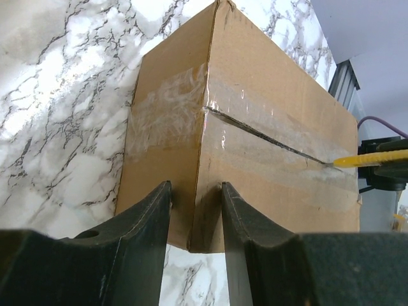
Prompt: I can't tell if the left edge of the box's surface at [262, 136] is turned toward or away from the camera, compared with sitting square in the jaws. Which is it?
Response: toward

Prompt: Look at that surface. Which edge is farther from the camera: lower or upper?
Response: upper

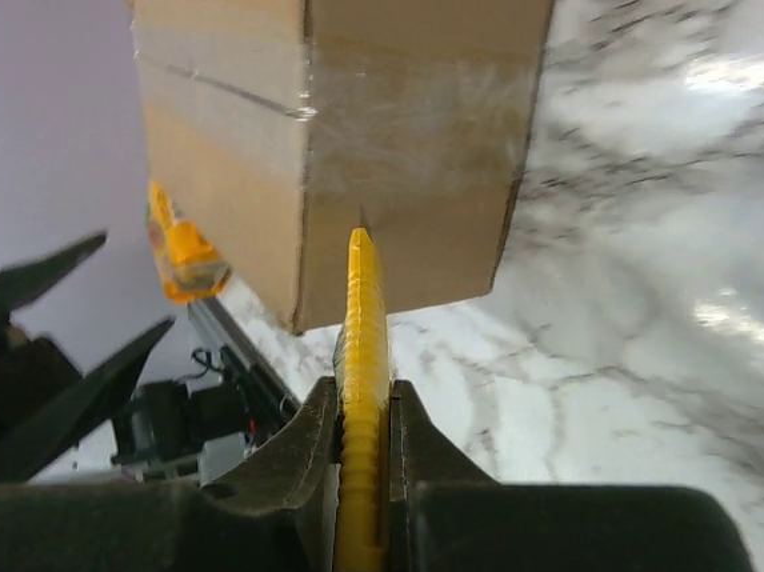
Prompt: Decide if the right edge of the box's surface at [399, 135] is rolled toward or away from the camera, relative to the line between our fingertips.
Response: away

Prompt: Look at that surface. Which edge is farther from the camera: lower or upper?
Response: lower

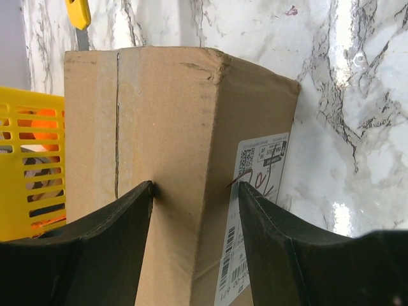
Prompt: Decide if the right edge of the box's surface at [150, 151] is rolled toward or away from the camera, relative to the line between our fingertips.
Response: toward

